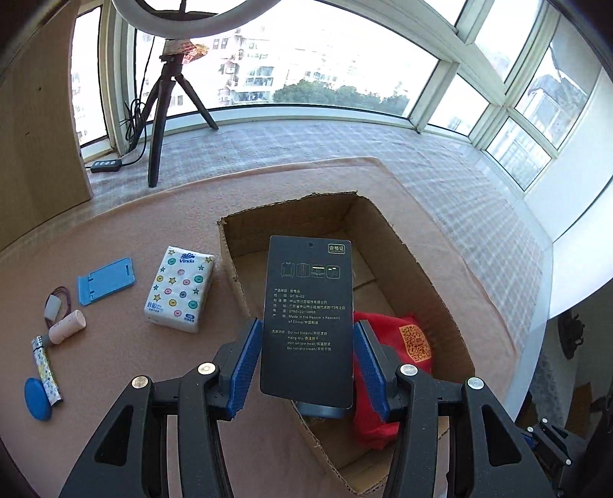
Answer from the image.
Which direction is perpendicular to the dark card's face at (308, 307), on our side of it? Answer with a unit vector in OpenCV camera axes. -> [0.02, -0.42, -0.91]
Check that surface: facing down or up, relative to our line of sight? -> Up
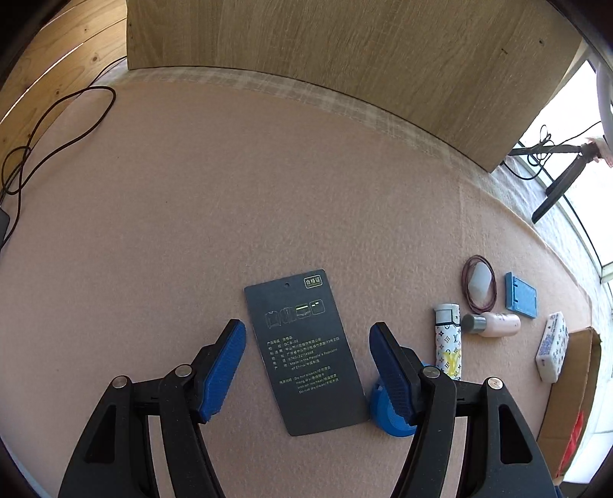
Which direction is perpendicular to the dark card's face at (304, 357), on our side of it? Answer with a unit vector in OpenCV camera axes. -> [0.17, -0.36, -0.92]
